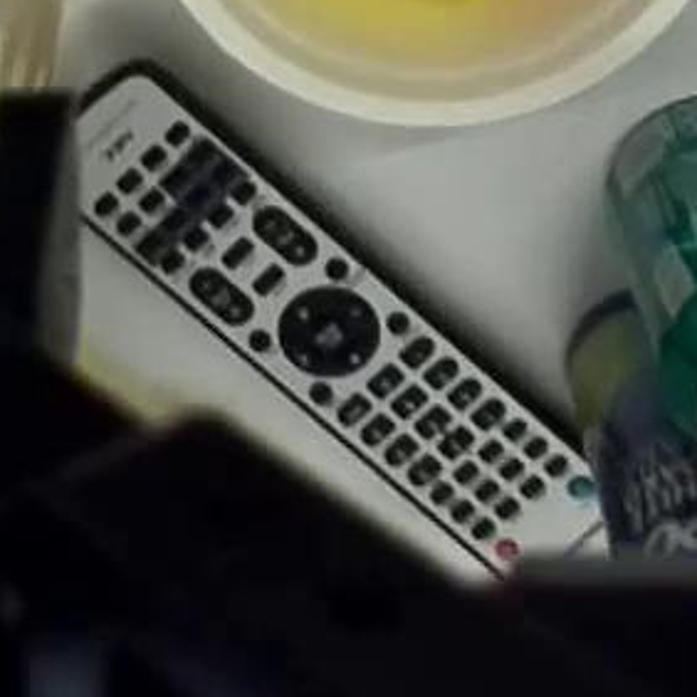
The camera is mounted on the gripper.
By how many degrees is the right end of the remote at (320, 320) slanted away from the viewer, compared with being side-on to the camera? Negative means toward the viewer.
20
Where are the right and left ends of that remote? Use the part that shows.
(577, 551) and (79, 103)
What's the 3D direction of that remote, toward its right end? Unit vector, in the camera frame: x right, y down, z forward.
x=0.70, y=0.62, z=0.35
